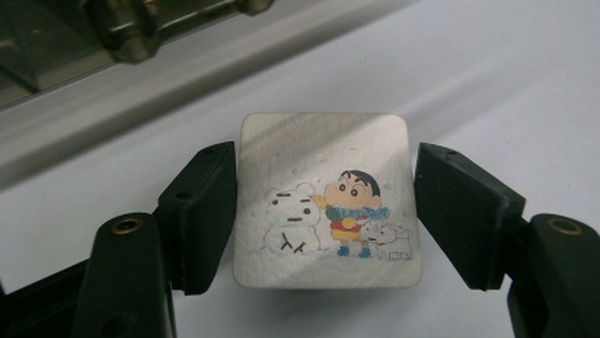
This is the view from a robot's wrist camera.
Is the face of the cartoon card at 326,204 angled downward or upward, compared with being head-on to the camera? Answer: Up.
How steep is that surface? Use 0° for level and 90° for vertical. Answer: 3 degrees.
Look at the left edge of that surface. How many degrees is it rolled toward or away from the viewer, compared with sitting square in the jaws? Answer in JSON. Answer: {"direction": "toward", "degrees": 1}
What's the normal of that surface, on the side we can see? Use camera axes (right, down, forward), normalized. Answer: (0.00, -0.33, -0.94)
